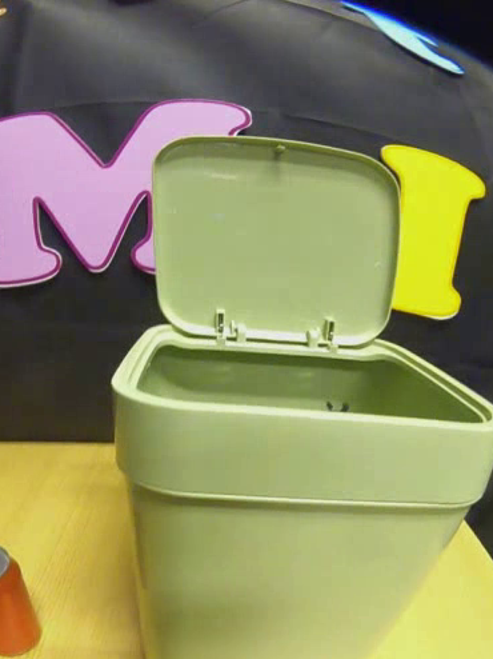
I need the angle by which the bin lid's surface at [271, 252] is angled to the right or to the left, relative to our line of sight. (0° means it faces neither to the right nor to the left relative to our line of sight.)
right by 9°

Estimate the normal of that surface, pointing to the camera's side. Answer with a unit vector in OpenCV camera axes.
[0.10, 0.20, -0.97]

